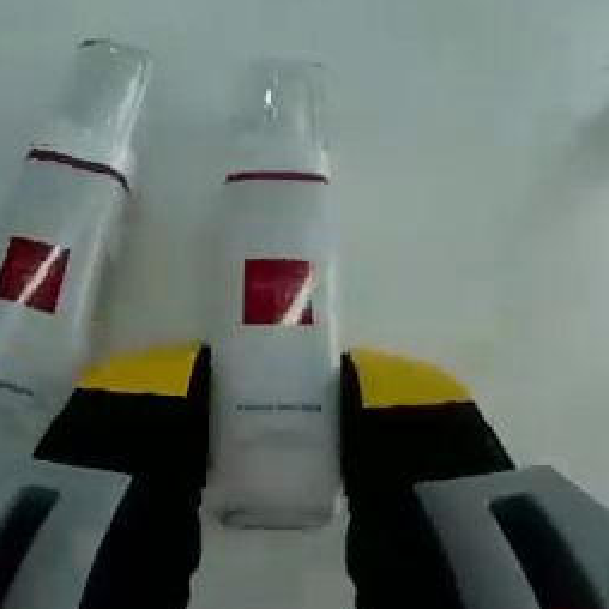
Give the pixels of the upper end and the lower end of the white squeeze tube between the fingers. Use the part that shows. <280, 60> and <274, 528>
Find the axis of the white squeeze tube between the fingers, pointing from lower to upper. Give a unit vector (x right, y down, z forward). (-0.01, -0.96, 0.28)
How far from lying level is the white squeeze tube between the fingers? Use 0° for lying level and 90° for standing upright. 3 degrees.
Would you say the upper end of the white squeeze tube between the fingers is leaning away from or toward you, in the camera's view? Away from me.
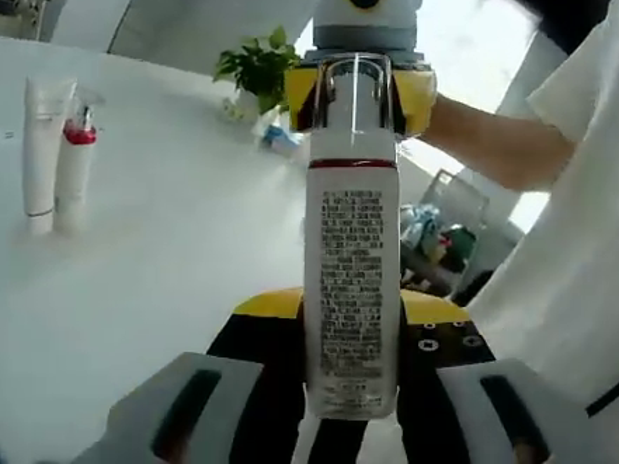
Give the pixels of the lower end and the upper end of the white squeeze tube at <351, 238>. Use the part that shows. <350, 419> and <353, 54>
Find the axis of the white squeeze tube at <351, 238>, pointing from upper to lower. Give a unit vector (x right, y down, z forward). (-0.02, 1.00, 0.04)
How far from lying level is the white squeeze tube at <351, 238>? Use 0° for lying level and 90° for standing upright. 52 degrees.
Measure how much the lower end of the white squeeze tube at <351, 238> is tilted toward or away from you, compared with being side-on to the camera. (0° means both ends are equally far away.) Away from me by 5 degrees.
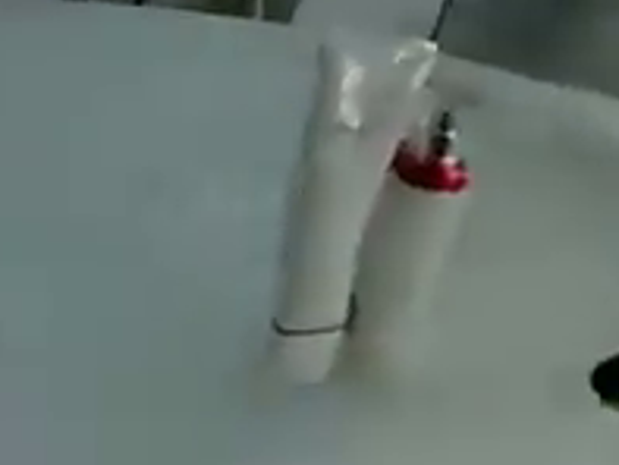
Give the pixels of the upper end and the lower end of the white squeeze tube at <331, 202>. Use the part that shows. <388, 28> and <293, 382>
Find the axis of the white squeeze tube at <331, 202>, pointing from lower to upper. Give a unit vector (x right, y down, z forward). (0.22, -0.88, -0.43)
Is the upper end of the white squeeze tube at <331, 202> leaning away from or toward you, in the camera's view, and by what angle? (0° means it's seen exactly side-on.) Toward me by 24 degrees.
